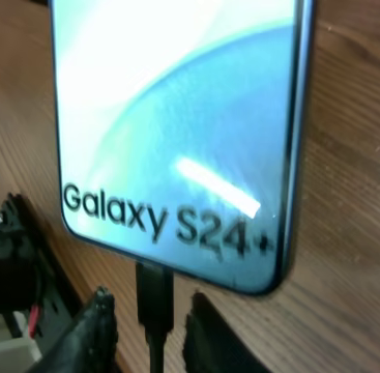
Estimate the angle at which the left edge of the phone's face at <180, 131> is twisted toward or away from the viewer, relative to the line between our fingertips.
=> away by 34°
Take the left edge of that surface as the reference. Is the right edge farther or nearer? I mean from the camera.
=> nearer
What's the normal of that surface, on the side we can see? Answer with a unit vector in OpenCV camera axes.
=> x=-0.48, y=0.13, z=-0.87
